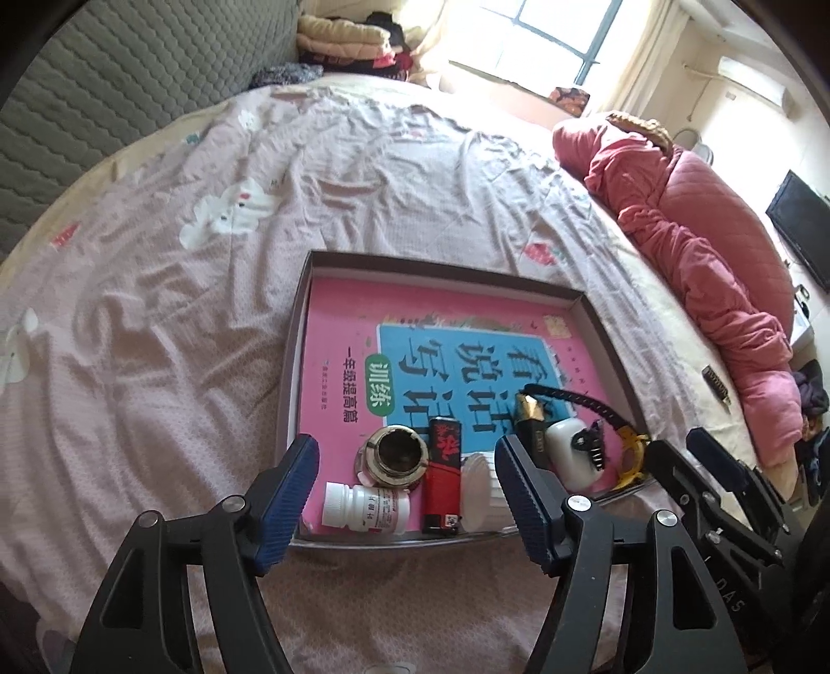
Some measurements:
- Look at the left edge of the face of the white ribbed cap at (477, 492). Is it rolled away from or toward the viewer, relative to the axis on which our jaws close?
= Away
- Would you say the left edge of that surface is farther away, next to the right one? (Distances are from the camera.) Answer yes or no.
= Yes
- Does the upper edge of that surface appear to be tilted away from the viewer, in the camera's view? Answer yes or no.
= Yes
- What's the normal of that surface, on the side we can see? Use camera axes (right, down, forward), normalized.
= [-0.95, -0.26, -0.17]
